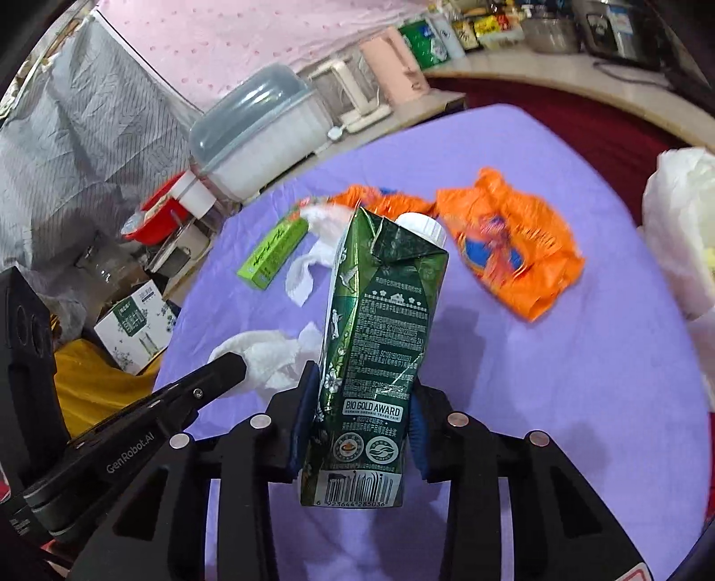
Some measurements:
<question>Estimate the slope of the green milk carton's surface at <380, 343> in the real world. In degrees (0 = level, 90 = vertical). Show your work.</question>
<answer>Normal (right, down, forward): (0.19, -0.18, -0.96)
Up: (-0.46, -0.57, -0.68)
Result: 48 degrees.</answer>
